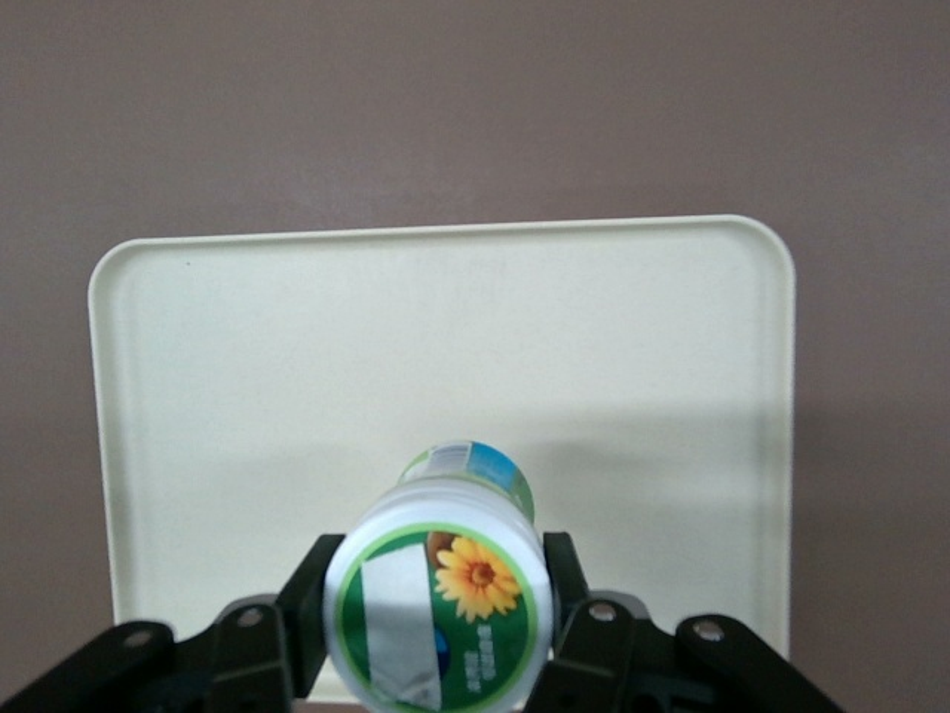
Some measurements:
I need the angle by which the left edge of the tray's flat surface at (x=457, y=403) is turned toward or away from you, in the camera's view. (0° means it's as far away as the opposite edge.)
Away by 8 degrees
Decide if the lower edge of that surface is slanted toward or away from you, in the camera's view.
Away
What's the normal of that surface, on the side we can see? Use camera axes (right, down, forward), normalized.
(-0.10, 0.07, -0.99)
